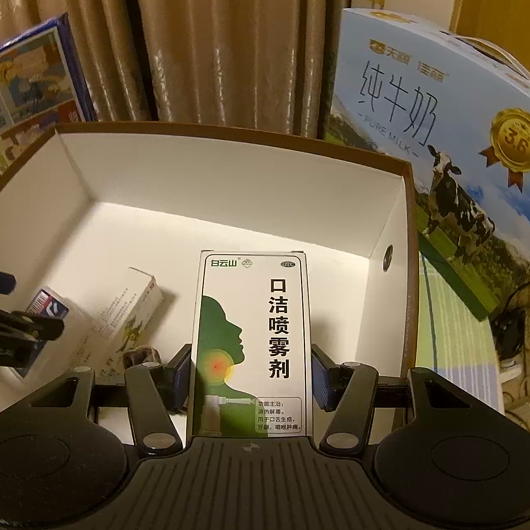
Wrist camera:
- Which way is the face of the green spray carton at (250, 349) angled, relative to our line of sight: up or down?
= up
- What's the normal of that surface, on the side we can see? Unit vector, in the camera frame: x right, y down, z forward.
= [0.03, -0.49, -0.87]
